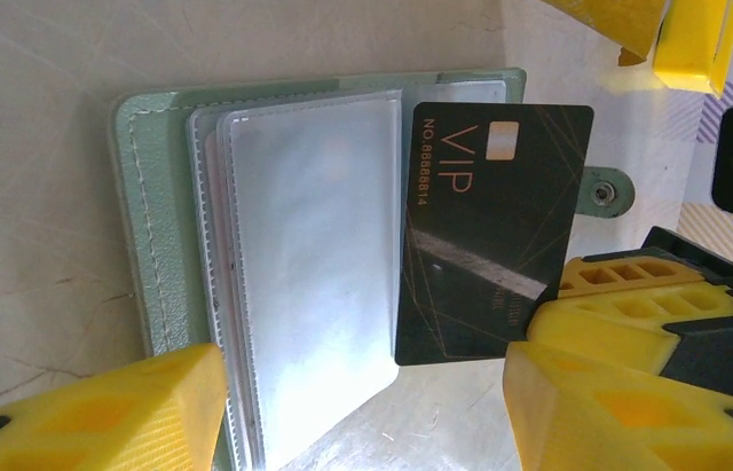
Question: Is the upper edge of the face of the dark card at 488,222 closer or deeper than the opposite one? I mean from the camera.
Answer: closer

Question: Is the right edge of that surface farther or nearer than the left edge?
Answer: farther

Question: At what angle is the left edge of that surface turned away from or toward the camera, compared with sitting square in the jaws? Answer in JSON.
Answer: {"direction": "toward", "degrees": 6}

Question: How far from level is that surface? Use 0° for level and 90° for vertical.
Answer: 40°

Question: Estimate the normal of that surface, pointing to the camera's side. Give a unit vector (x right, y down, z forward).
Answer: x=0.13, y=0.42, z=-0.90

